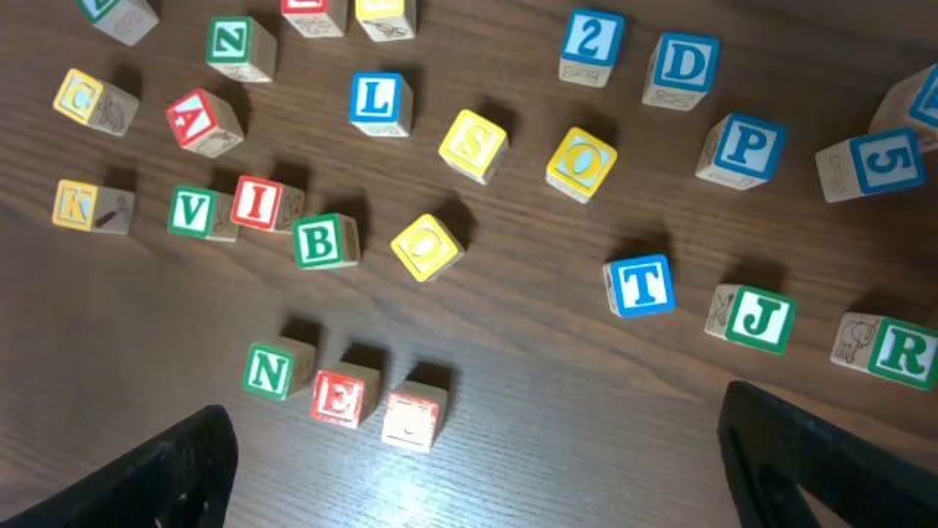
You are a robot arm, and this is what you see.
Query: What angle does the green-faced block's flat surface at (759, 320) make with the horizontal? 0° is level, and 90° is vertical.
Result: 1°
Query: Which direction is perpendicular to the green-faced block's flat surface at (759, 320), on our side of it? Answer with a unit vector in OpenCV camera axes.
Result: [-0.15, -0.03, -0.99]
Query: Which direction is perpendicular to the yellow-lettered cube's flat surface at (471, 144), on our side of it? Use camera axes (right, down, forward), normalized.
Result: [-0.13, -0.01, -0.99]
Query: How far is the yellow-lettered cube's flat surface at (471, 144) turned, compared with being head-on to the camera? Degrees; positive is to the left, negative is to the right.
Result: 7
